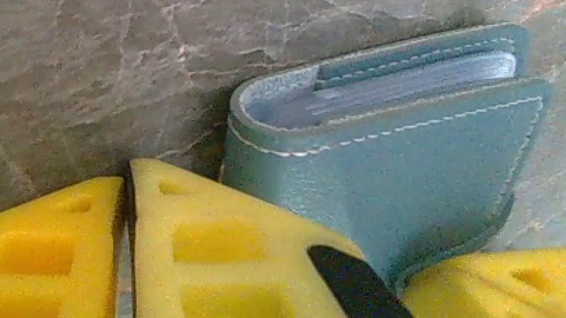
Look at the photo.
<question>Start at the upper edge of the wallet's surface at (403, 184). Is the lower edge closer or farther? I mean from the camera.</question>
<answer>farther</answer>
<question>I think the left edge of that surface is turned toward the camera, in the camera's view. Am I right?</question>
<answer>yes</answer>
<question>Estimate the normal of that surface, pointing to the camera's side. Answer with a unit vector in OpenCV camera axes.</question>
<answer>x=0.58, y=0.53, z=-0.61</answer>
